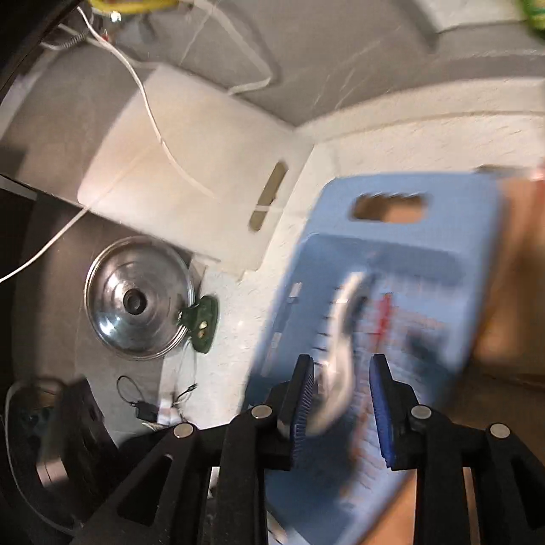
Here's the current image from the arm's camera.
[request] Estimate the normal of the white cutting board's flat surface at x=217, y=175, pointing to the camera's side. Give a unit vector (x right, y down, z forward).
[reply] x=0.39, y=0.14, z=-0.91
